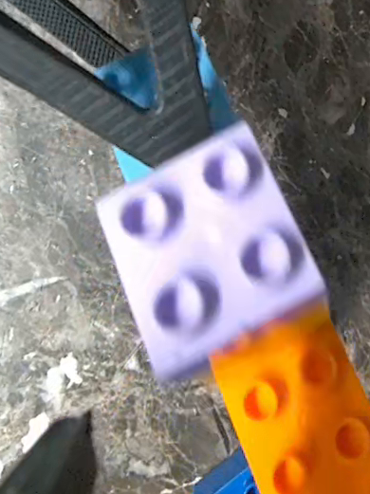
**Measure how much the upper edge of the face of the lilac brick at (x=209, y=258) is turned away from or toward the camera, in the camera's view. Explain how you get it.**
Normal (right, down, forward): [-0.09, 0.04, -1.00]
Result: Toward the camera by 3 degrees.

